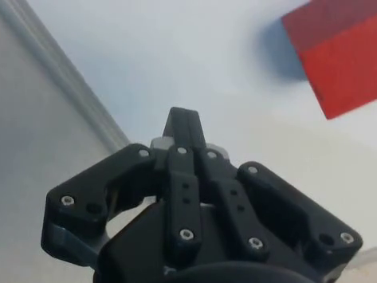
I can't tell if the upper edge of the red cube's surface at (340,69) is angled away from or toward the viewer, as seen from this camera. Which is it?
Toward the viewer.
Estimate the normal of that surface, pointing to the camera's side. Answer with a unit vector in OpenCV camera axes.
x=-0.15, y=0.59, z=-0.79
